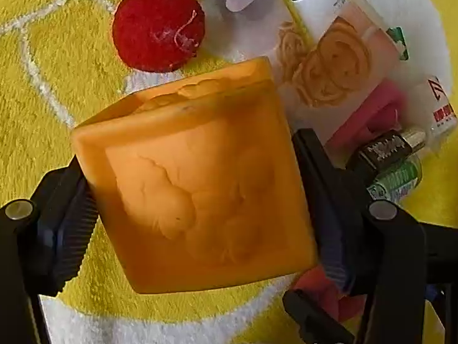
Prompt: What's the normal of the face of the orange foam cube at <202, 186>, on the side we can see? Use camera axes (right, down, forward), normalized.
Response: (-0.11, 0.34, -0.93)

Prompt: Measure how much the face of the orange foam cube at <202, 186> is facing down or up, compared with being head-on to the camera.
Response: 22 deg down

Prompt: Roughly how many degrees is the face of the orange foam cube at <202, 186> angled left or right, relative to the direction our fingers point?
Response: 12 deg left

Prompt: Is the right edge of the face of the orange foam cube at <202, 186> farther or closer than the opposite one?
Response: Closer

